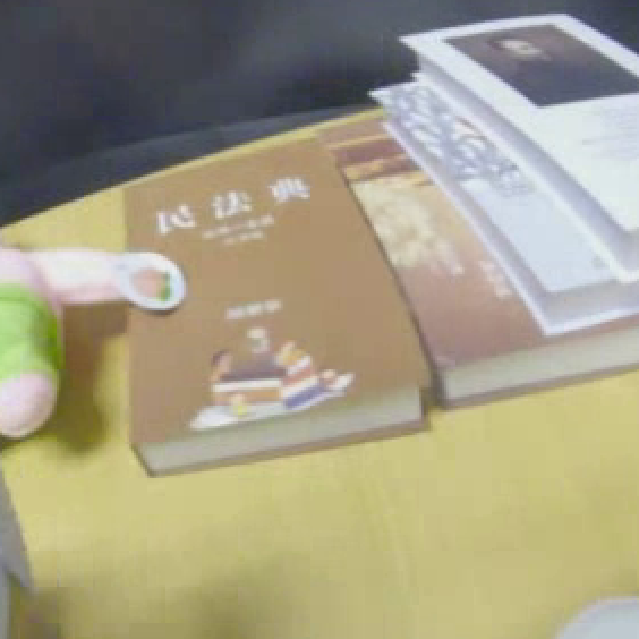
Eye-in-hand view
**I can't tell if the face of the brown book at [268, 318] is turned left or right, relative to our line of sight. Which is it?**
left

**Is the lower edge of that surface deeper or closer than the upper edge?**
closer

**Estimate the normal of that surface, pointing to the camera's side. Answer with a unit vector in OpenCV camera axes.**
(-0.18, -0.68, -0.71)

